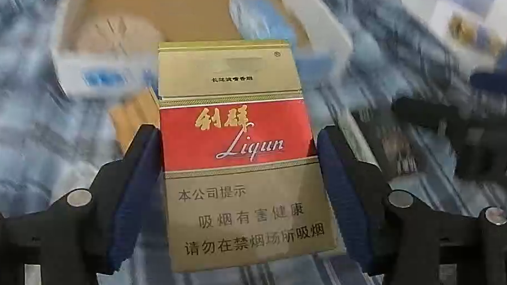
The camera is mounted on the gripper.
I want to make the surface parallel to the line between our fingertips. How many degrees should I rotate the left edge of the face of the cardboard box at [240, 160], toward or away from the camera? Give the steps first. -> Normal (right, down, forward): (0.16, -0.27, -0.95)
Line between the fingertips: (1.00, 0.00, 0.05)
Result: Turn it away from the camera by 6°
